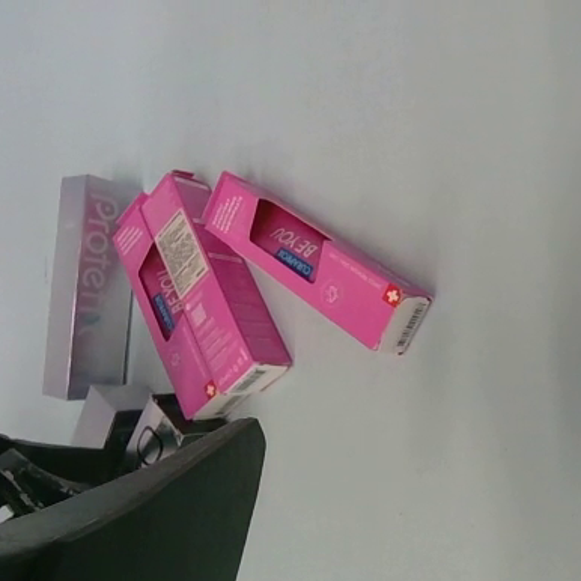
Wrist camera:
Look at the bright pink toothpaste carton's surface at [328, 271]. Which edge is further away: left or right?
left
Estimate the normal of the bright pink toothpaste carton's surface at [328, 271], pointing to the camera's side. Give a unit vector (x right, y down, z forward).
[-0.68, -0.11, -0.72]
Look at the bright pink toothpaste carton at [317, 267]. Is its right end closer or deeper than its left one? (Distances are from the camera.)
closer
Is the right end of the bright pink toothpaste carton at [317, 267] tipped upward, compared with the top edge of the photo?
no
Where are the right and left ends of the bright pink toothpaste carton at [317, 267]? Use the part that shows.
[415, 335] and [209, 193]
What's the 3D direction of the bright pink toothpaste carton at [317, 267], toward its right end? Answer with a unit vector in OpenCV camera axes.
[0.58, 0.44, -0.69]
